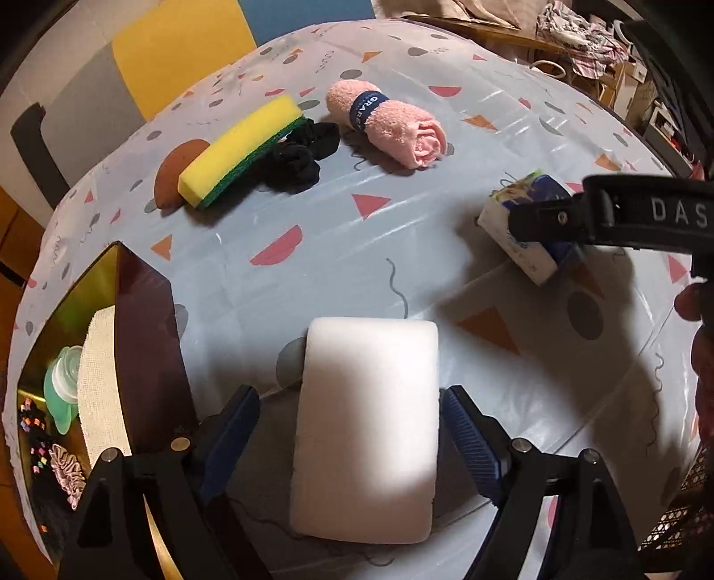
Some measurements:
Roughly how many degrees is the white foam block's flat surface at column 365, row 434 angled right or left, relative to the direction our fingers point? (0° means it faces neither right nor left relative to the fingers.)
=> 10° left
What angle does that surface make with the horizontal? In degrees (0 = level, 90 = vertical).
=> 4°
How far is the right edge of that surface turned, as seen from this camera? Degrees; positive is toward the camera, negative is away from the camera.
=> 3
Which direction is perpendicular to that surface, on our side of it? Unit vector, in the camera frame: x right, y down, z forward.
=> [-0.09, -0.53, -0.84]
